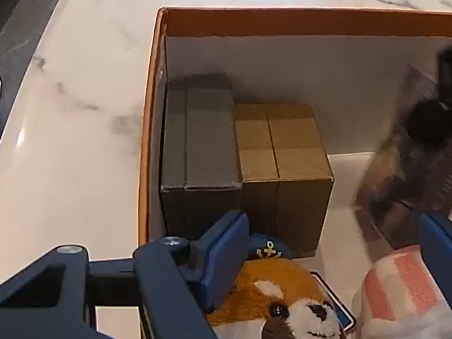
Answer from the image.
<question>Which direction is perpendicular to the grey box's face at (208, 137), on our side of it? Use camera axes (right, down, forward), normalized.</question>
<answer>[0.03, -0.64, -0.77]</answer>
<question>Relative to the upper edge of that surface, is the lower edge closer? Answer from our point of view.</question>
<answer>yes</answer>
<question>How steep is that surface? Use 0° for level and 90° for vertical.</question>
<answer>4 degrees</answer>
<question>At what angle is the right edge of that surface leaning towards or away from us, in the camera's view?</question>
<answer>0 degrees</answer>
